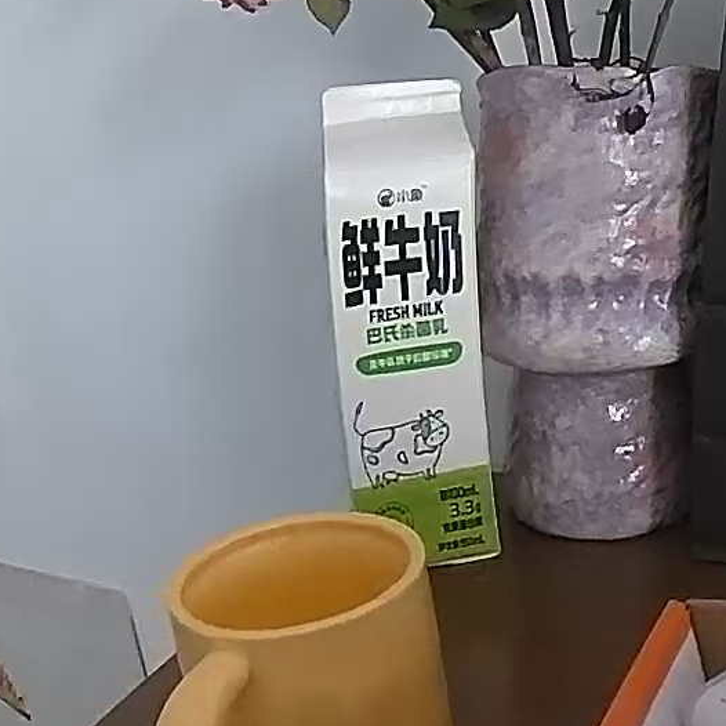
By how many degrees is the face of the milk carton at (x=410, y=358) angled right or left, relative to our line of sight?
Right by 7 degrees
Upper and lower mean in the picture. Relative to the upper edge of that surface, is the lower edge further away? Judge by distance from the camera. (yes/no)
Yes
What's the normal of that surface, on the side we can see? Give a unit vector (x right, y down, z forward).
[0.08, 0.20, -0.98]
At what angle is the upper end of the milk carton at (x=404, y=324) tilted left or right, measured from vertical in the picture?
Left by 3 degrees
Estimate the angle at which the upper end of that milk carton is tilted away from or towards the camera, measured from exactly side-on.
Towards the camera by 10 degrees
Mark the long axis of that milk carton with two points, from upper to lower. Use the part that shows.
(x=404, y=80) and (x=425, y=567)
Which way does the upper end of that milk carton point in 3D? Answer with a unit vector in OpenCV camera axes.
[-0.09, -0.98, -0.19]
